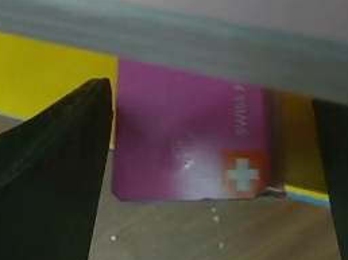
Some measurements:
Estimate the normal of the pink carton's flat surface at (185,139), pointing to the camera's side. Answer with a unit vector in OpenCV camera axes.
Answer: x=-0.23, y=-0.12, z=-0.97
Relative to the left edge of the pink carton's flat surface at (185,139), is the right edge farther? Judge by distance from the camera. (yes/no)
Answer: no
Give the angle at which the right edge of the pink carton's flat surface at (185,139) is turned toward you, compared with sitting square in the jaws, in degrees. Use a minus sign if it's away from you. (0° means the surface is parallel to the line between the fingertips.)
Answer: 9
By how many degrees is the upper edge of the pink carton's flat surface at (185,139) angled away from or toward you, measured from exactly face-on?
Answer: 6° away from me
